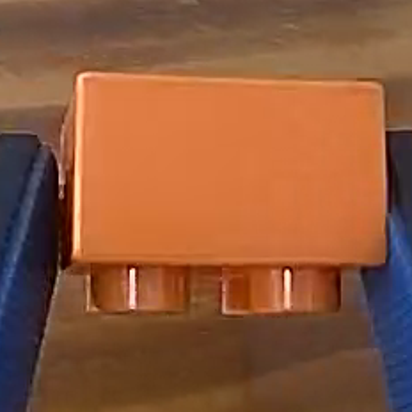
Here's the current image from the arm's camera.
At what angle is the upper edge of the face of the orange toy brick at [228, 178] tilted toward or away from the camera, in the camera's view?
4° away from the camera

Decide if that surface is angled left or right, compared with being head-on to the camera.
Right

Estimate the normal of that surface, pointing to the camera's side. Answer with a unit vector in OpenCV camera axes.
[0.16, -0.04, -0.99]

